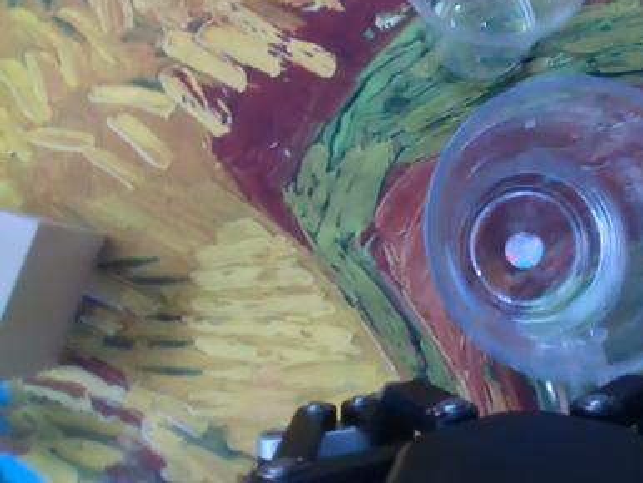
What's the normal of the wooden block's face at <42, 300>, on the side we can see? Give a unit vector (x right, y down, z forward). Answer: (0.95, 0.29, -0.13)
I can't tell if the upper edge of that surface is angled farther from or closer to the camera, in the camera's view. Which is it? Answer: Closer to the camera
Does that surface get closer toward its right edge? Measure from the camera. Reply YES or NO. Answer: NO
